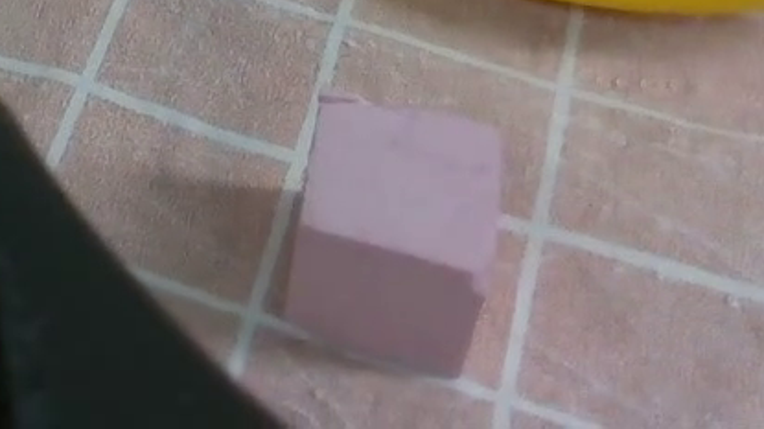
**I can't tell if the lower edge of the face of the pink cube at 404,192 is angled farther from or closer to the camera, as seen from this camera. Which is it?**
Closer to the camera

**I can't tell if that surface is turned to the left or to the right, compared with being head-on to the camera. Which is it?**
To the right

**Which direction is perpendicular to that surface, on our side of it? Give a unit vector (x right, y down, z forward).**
[0.18, -0.60, -0.78]

